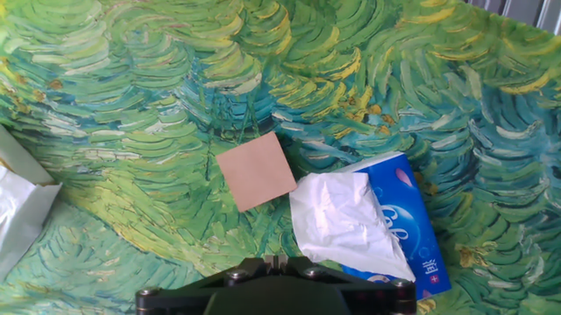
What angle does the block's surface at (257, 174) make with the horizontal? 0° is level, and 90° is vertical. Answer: 4 deg
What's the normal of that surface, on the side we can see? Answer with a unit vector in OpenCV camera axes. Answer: [0.05, -0.01, -1.00]
